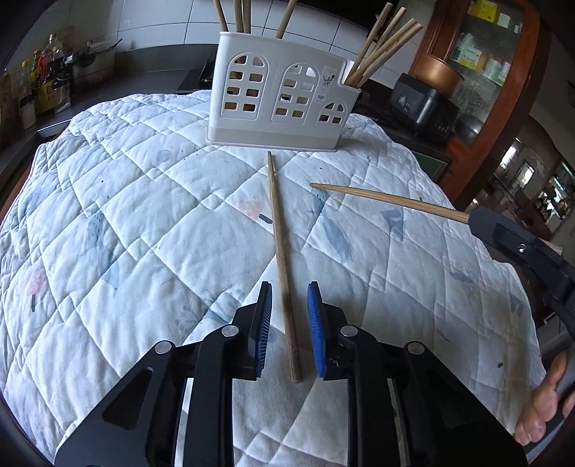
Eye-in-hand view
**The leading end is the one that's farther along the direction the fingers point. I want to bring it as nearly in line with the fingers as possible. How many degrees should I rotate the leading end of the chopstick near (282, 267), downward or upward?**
Turn it 36° downward

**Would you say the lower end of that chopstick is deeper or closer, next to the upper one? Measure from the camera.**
Closer

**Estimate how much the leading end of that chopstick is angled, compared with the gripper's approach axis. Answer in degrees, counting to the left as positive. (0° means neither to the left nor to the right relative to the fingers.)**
8

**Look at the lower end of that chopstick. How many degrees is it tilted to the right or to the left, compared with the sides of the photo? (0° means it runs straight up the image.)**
7° to the right

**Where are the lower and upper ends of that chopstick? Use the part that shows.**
(297, 382) and (269, 151)

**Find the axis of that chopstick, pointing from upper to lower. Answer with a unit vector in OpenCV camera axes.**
x=0.12, y=0.77, z=-0.62

